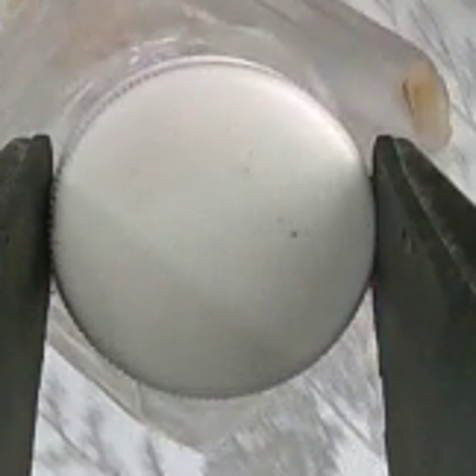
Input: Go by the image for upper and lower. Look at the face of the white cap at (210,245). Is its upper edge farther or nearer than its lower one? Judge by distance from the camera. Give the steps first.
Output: Normal (right, down, forward): x=0.02, y=0.18, z=-0.98
Result: nearer
